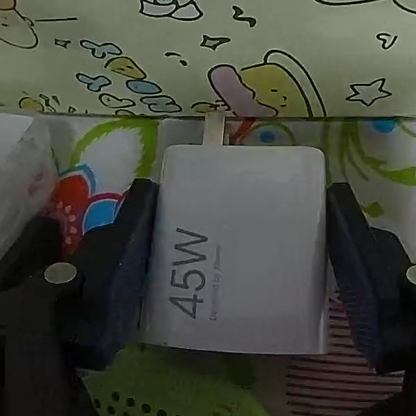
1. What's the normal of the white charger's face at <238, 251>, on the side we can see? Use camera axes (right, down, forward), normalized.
[-0.10, -0.27, -0.96]
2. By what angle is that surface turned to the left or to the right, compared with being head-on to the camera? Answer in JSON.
{"direction": "left", "degrees": 2}
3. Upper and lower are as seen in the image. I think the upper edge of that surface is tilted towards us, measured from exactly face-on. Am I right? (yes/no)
no
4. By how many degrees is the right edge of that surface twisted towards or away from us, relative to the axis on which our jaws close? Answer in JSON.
{"direction": "towards", "degrees": 2}
